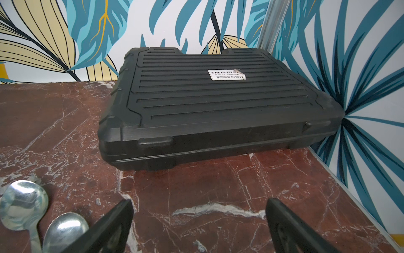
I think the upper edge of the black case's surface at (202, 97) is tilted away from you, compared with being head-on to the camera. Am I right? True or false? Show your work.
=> Normal (right, down, forward): (0.09, -0.70, -0.71)
Result: True.
